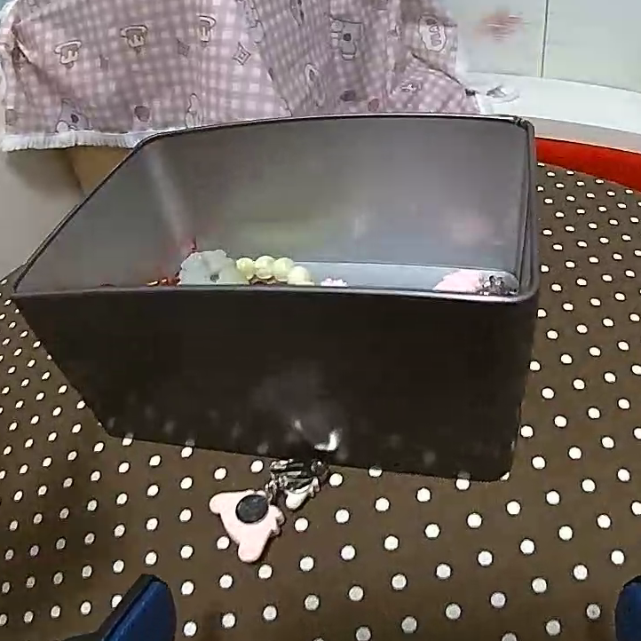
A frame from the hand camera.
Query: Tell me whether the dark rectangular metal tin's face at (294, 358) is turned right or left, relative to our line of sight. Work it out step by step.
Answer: Normal (right, down, forward): x=-0.25, y=0.69, z=-0.68
Result: Left
